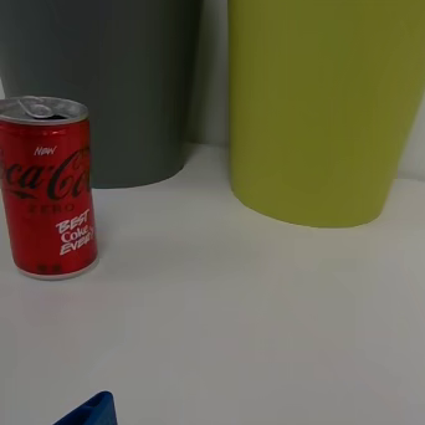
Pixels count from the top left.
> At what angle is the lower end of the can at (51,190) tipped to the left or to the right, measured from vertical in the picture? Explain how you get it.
Ends: lower (53,279); upper (50,97)
Result: 1° to the right.
